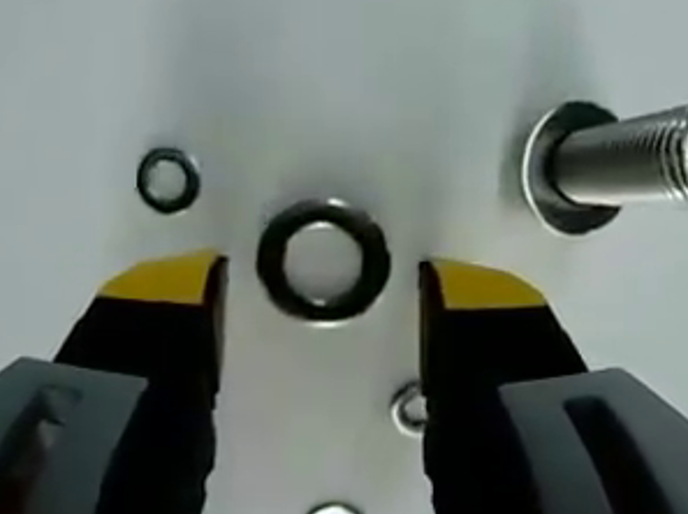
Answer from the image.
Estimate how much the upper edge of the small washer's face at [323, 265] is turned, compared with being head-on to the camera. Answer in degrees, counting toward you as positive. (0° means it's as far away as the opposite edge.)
11
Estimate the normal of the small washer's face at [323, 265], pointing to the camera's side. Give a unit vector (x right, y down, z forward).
(0.02, 0.17, -0.98)
